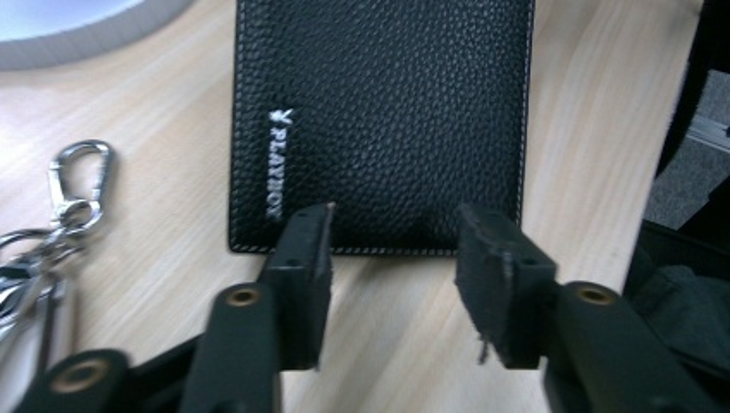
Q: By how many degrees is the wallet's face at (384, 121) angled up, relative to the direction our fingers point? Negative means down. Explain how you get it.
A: Normal (right, down, forward): (0.12, 0.00, -0.99)
Fingers: (0.00, -0.32, 0.95)
Result: 18
